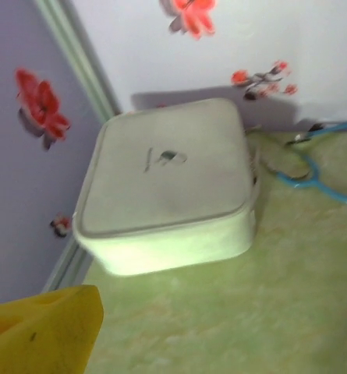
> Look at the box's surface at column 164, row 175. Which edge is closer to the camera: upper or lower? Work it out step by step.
Normal (right, down, forward): (-0.27, -0.64, -0.72)
Result: lower
